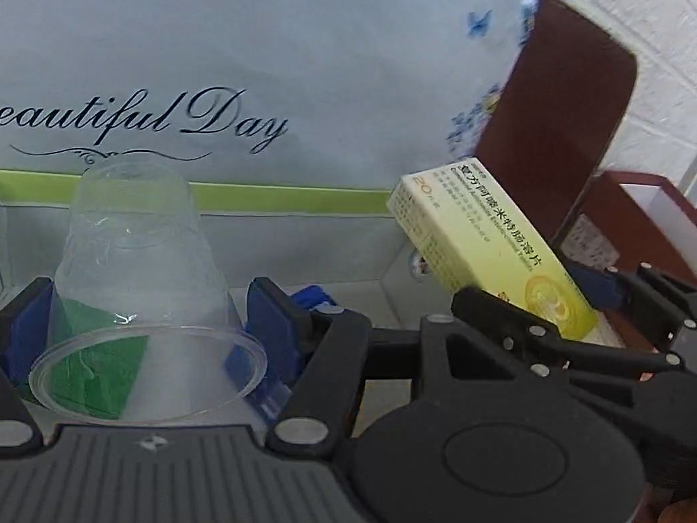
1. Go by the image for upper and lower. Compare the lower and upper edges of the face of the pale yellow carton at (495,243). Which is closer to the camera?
lower
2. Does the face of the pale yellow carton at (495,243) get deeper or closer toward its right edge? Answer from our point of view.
deeper
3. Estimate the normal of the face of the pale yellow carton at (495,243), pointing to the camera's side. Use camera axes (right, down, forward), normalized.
(0.36, -0.56, -0.75)
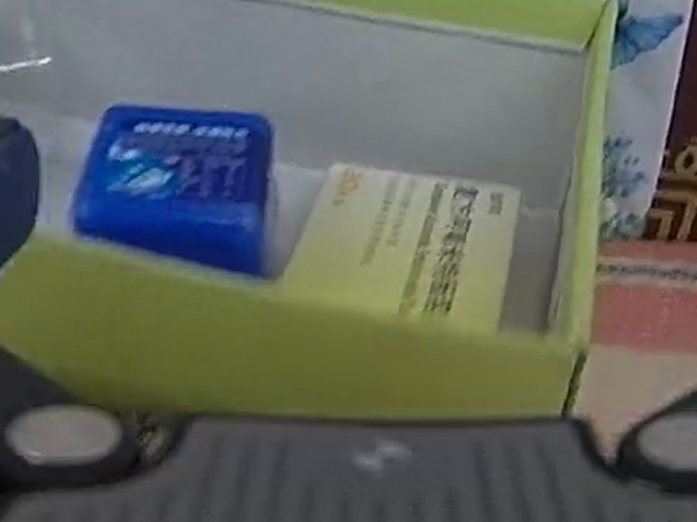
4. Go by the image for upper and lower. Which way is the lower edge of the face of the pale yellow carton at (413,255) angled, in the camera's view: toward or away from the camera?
toward
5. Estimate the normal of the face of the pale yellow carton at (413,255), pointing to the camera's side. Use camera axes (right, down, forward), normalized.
(-0.01, -0.76, -0.65)
